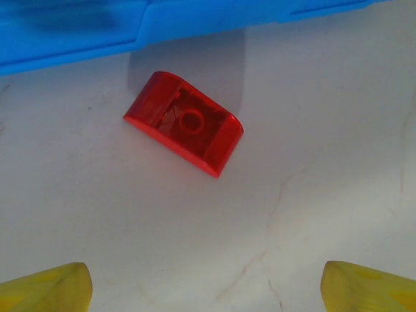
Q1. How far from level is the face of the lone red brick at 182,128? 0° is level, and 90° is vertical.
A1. 2 degrees

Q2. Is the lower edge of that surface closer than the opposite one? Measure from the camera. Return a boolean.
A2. True

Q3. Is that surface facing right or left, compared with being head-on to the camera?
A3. Right

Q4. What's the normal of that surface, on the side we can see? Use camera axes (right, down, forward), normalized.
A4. (0.34, -0.13, -0.93)

